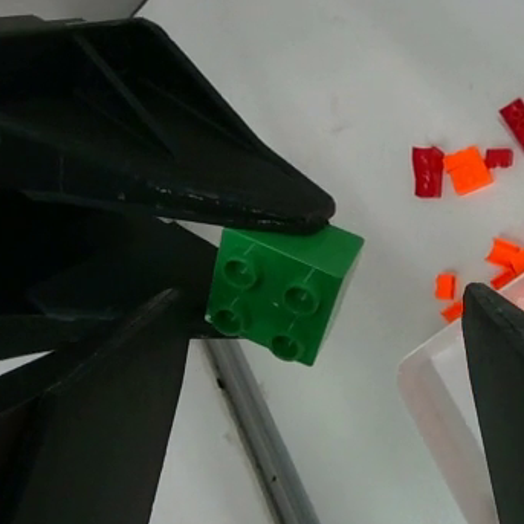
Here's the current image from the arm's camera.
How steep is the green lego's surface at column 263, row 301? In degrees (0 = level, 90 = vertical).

37°

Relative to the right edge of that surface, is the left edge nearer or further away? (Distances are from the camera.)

further away

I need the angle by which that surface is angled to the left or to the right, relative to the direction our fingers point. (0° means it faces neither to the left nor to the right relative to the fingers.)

16° to the left

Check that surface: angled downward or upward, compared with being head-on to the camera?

downward

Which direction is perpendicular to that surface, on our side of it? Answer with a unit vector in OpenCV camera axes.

x=-0.36, y=0.42, z=-0.83

